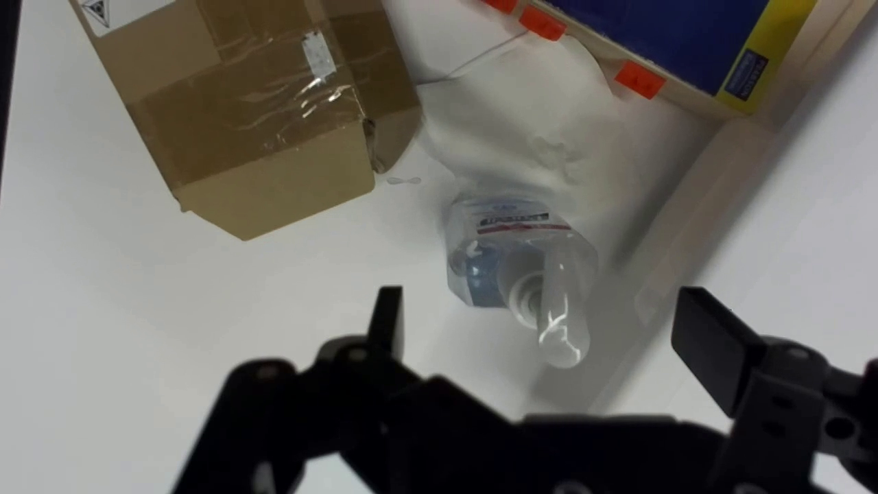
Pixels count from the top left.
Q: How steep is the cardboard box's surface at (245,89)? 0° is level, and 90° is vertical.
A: 5 deg
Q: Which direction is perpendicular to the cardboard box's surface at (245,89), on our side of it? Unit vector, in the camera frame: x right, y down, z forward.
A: x=-0.04, y=0.26, z=-0.96
